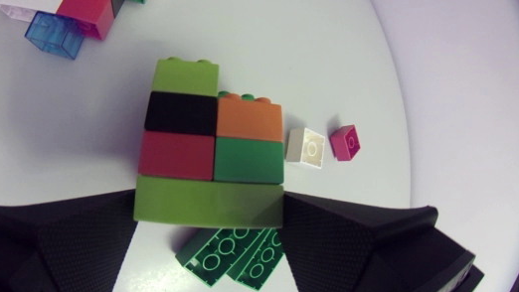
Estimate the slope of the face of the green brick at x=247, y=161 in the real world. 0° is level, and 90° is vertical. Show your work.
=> Normal (right, down, forward): [0.32, -0.28, -0.90]
Up: [0.60, -0.05, -0.80]
Result: 22 degrees
